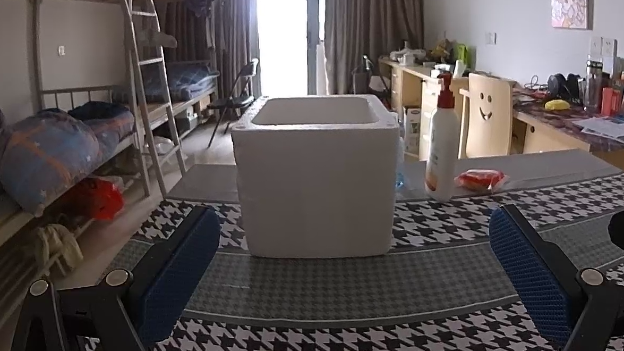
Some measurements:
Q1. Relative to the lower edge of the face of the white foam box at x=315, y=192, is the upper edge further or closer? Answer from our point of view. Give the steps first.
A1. Normal (right, down, forward): (0.00, 0.42, -0.91)
Result: Closer.

